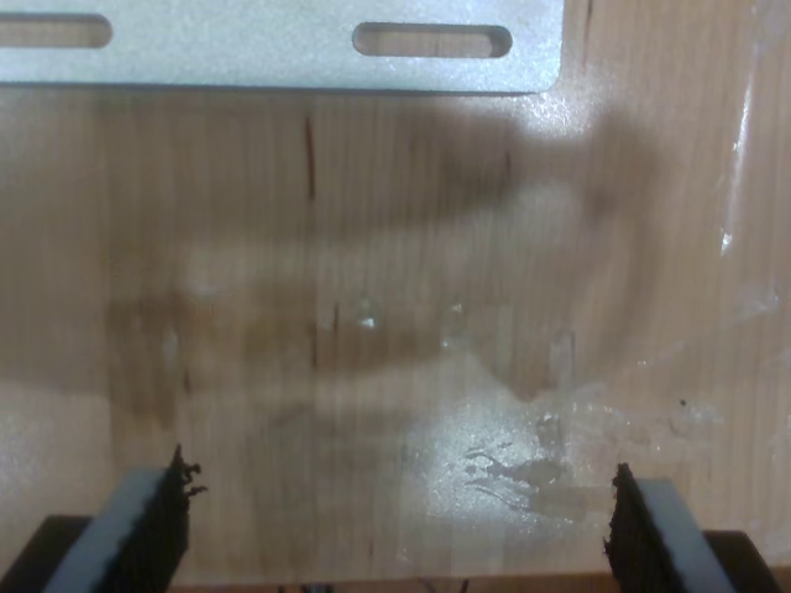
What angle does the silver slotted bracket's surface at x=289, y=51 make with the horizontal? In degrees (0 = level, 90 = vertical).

4 deg

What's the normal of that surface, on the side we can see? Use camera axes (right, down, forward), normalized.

[0.10, 0.29, -0.95]

